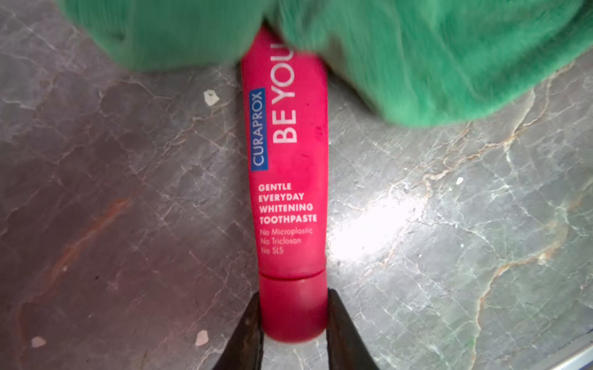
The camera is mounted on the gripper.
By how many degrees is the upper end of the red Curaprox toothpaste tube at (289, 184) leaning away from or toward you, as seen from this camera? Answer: 6° away from me.
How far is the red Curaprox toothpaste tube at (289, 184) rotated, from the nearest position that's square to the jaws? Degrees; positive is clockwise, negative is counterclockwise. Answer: -3
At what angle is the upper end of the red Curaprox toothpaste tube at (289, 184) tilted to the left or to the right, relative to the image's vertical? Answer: 3° to the left.
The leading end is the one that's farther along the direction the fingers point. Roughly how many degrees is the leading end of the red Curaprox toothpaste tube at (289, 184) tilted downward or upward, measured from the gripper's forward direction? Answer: 59° upward.
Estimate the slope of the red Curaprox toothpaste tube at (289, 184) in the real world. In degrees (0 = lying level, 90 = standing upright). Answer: 9°.
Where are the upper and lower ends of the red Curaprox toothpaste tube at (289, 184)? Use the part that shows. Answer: (282, 26) and (296, 341)
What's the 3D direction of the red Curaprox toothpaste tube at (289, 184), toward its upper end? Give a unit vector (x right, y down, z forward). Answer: [-0.05, -1.00, 0.07]
